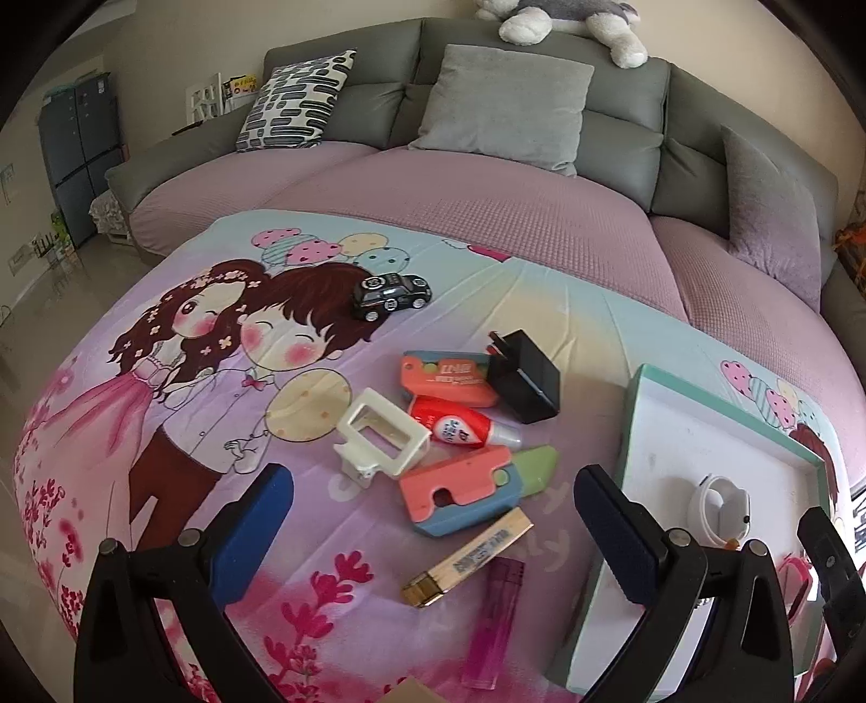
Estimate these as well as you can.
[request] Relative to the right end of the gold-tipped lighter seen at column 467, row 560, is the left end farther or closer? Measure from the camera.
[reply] closer
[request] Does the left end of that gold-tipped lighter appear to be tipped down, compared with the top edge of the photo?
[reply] yes
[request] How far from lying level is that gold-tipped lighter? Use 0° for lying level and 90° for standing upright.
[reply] 1 degree
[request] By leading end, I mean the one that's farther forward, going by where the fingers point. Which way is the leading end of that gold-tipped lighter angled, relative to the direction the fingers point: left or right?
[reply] right
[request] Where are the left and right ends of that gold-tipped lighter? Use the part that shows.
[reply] column 406, row 602 and column 525, row 514
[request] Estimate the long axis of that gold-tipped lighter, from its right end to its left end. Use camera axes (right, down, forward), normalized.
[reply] x=-0.80, y=0.41, z=-0.43
